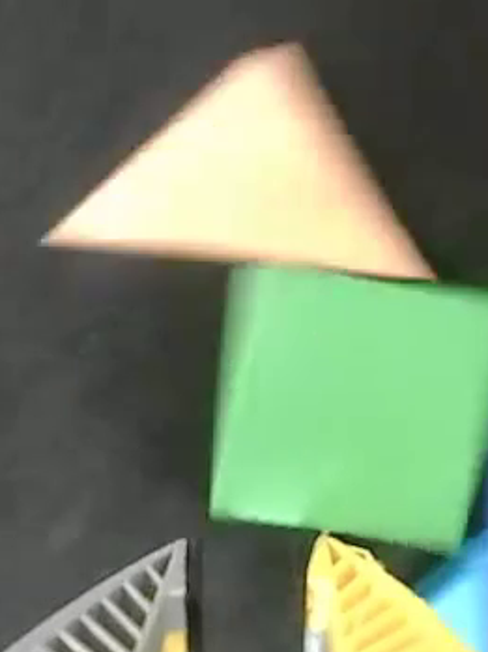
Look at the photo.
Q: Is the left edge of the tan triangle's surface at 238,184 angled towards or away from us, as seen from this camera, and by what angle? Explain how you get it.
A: Normal (right, down, forward): (-0.11, 0.18, -0.98)
Result: Away by 7°.
